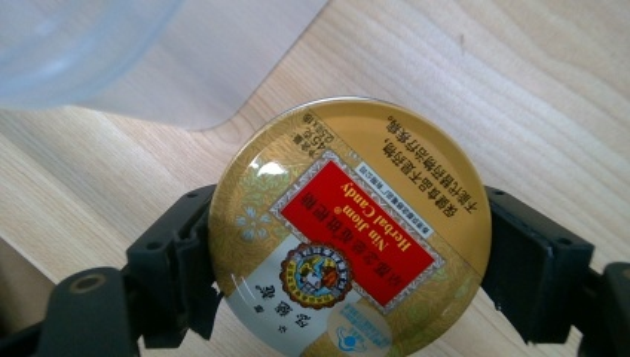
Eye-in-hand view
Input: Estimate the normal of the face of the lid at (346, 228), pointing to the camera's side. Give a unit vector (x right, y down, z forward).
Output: x=0.00, y=0.09, z=-1.00
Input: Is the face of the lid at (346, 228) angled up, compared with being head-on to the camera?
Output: no
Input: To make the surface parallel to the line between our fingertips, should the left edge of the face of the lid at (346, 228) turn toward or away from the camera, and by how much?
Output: 0 deg
